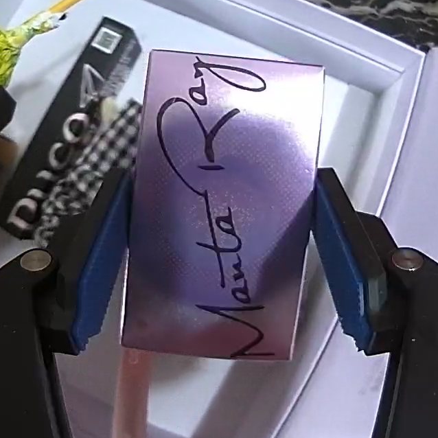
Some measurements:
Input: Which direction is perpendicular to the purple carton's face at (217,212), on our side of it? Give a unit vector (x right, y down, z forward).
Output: (-0.03, 0.15, -0.99)
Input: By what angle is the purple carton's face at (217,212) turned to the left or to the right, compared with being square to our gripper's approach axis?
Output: Left by 1°
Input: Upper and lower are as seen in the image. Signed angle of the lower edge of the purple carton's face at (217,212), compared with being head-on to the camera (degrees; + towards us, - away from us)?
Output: -8
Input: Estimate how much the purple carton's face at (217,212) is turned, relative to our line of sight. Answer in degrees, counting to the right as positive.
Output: -2
